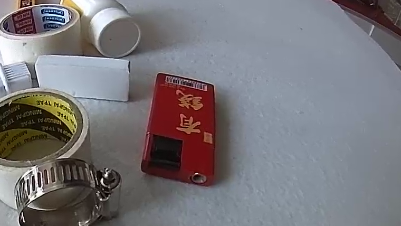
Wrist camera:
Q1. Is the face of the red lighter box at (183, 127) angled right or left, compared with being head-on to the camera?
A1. Right.

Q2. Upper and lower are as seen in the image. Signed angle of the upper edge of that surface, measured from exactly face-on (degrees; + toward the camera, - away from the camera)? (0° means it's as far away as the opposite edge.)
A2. -45

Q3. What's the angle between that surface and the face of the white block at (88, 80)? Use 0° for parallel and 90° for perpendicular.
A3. 87 degrees.

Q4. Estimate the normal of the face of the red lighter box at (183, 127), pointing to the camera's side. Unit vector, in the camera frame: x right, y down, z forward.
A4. [0.24, -0.72, -0.65]

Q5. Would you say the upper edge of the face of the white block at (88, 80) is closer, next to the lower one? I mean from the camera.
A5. Yes.

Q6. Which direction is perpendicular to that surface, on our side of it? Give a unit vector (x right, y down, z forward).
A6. [0.06, 0.64, -0.77]

